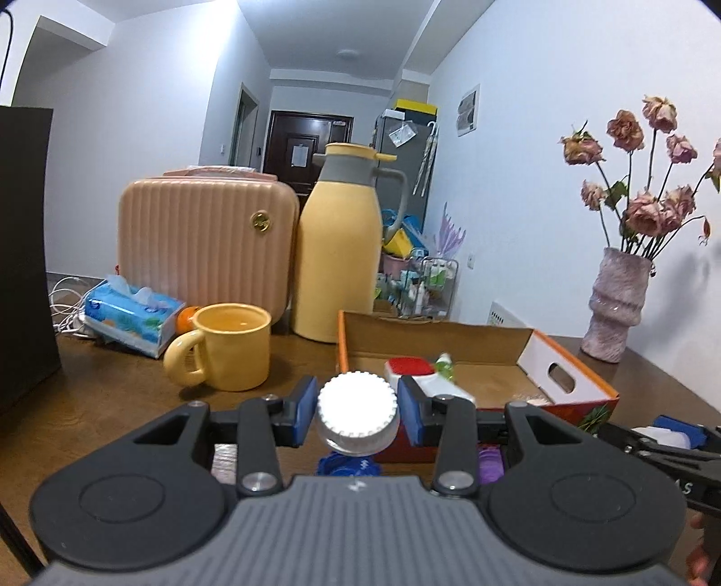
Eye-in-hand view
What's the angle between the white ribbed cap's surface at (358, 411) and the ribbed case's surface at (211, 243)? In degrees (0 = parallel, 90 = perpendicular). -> 63°
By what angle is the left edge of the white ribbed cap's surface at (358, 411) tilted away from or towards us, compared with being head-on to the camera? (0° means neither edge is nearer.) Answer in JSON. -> {"direction": "away", "degrees": 1}
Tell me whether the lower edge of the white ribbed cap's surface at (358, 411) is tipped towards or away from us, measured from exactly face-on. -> towards
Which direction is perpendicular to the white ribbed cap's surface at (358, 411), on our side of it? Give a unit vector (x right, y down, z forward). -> (0.00, -0.72, -0.69)
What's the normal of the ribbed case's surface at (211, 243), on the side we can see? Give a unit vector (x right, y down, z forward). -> (0.12, 0.28, -0.95)
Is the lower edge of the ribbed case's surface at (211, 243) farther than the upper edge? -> yes
